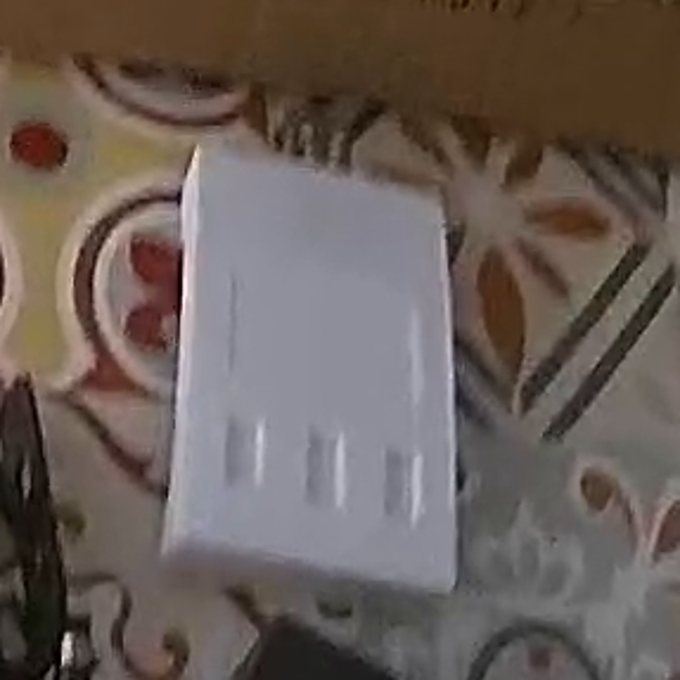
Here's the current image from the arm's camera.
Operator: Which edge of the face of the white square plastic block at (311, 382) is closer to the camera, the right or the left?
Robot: Left.
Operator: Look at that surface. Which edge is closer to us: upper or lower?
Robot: Lower.
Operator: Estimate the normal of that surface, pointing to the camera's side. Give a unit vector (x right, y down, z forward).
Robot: (0.34, -0.47, -0.82)
